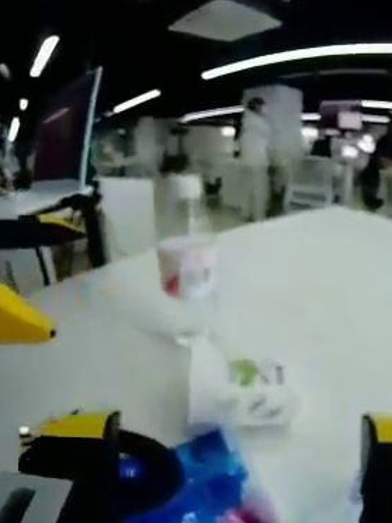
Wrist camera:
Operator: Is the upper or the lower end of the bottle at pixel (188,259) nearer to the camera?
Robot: upper
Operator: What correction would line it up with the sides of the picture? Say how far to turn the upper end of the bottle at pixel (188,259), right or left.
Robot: turn it 6 deg right
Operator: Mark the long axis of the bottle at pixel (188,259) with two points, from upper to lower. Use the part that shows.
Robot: (181,174) and (198,344)
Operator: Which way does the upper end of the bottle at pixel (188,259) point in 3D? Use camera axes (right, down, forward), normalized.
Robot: (-0.09, -0.97, -0.21)
